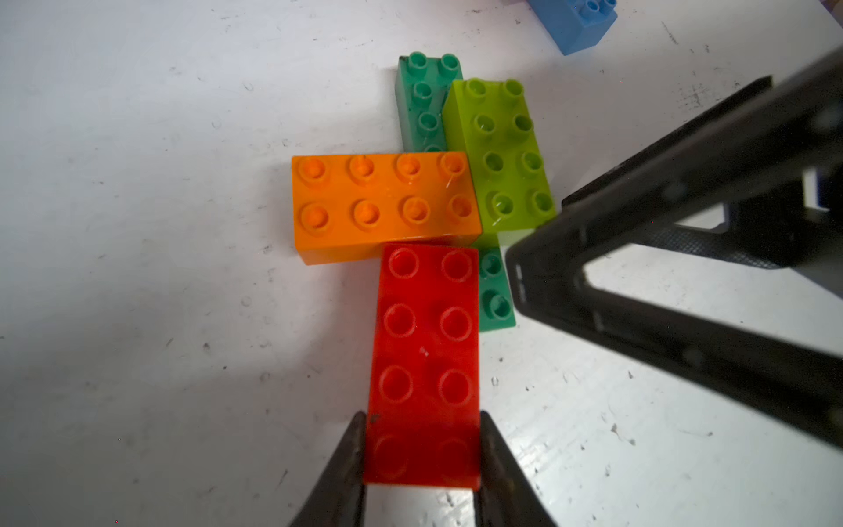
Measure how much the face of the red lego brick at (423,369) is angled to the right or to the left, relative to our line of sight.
right by 3 deg
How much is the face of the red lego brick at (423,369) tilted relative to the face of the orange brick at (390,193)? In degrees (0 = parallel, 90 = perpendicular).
9 deg
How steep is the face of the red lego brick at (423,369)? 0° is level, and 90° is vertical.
9 deg
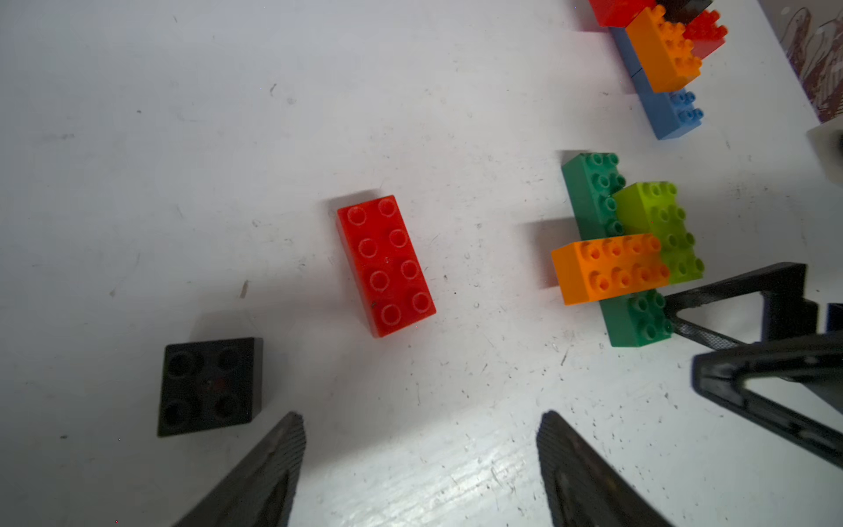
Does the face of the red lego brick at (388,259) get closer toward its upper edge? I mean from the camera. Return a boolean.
false
